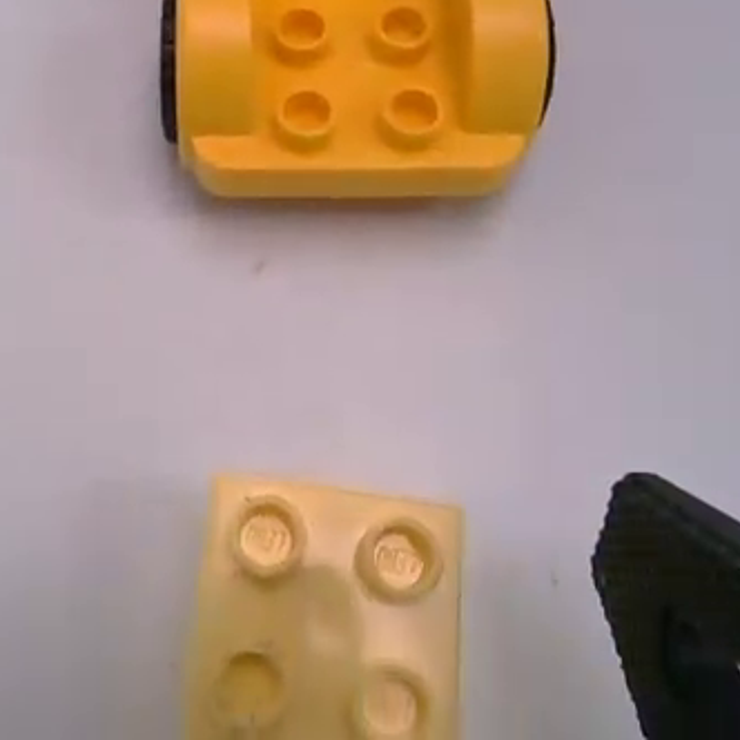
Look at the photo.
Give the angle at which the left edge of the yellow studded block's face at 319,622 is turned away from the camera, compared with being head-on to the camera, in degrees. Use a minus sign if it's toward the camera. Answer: -6
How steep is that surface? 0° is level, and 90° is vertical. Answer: 2°.
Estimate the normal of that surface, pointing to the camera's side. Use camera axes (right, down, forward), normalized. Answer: x=0.15, y=-0.26, z=-0.95
